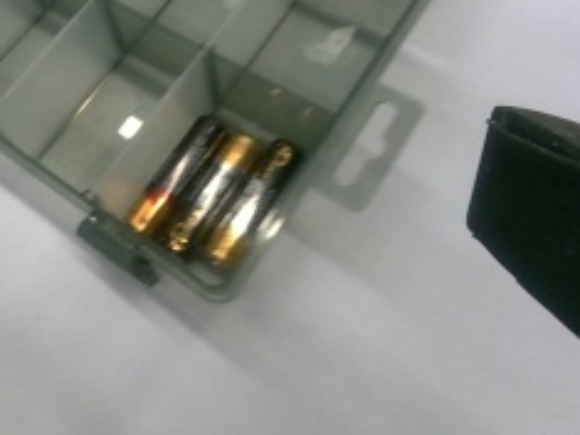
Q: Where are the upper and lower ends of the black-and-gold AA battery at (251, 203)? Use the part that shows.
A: (289, 143) and (212, 264)
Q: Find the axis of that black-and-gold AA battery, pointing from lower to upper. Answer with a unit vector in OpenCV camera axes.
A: [0.49, -0.82, 0.30]
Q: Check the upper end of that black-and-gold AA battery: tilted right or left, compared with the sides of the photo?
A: right
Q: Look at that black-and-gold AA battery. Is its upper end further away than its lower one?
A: yes
